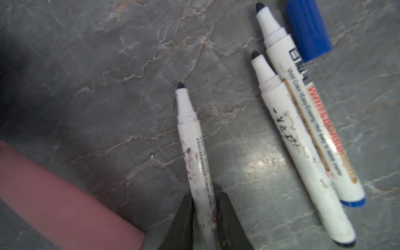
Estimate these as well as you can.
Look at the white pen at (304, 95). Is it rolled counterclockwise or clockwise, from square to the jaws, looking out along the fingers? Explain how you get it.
Ends: upper (257, 3); lower (359, 206)
Axis, lower to upper (right, down, forward): x=-0.49, y=-0.87, z=-0.03
Fingers: x=0.00, y=-0.46, z=0.89
Result: counterclockwise
